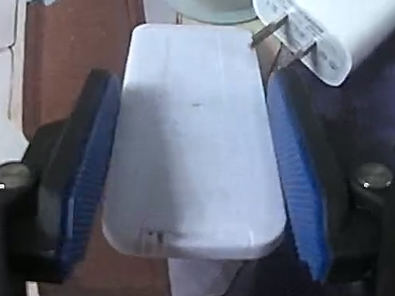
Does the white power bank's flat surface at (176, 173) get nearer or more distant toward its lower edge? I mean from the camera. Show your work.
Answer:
Normal (right, down, forward): x=0.01, y=-0.51, z=-0.86
Result: Nearer.
